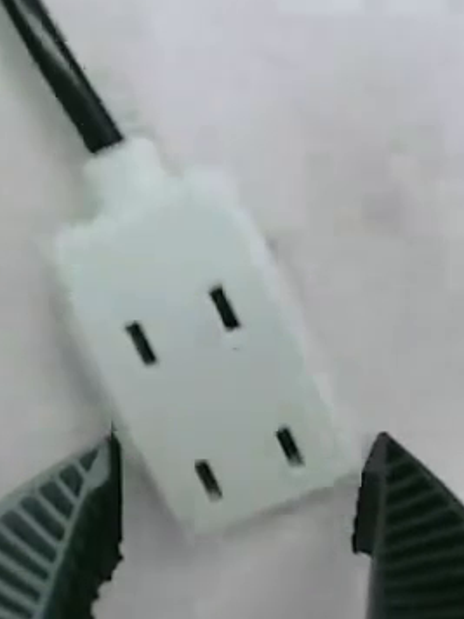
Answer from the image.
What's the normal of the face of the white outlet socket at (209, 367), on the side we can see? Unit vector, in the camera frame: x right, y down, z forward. [0.08, 0.26, -0.96]
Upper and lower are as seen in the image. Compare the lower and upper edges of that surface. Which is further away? Lower.
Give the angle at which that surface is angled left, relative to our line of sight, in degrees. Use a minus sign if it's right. -3
